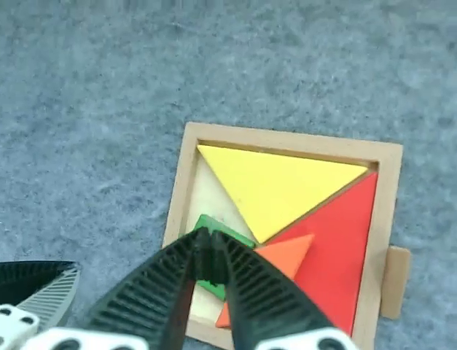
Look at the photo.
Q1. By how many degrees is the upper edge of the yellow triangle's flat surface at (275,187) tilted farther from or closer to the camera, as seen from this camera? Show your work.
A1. Normal (right, down, forward): x=-0.32, y=-0.13, z=-0.94
Result: Farther by 5°

